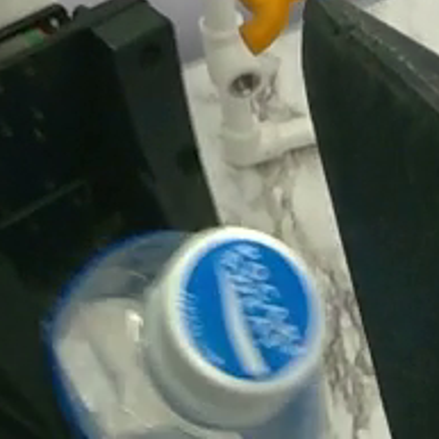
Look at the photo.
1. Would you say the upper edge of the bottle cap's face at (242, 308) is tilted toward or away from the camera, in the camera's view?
Away from the camera
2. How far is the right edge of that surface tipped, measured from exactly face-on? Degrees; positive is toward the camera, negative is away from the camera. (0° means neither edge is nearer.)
-12
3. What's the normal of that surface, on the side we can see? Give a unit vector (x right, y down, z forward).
x=0.19, y=-0.25, z=-0.95
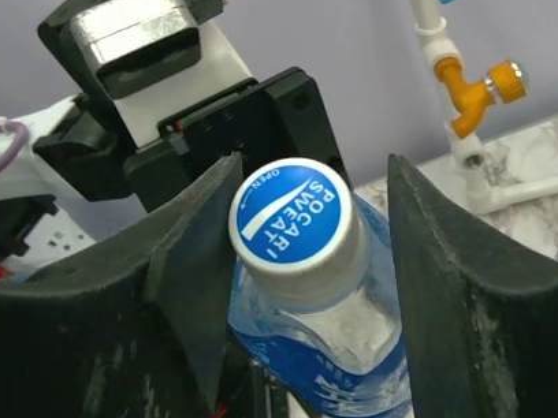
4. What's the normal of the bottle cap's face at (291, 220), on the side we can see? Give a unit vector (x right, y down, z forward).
x=-0.30, y=-0.32, z=-0.90
